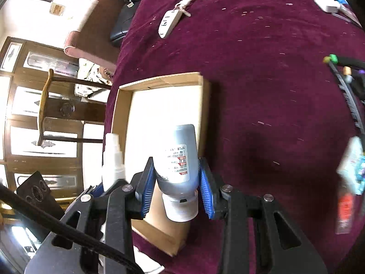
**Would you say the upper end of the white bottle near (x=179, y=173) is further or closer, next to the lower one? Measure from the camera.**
Closer

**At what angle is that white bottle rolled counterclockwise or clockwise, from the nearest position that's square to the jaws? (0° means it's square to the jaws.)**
Counterclockwise by 4 deg

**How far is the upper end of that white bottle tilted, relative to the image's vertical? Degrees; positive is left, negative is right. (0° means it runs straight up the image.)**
5

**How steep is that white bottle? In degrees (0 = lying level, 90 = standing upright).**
15 deg

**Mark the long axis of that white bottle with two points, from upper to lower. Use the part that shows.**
(x=175, y=125) and (x=183, y=221)

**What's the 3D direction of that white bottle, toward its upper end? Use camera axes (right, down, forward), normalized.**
(-0.07, -0.97, -0.24)

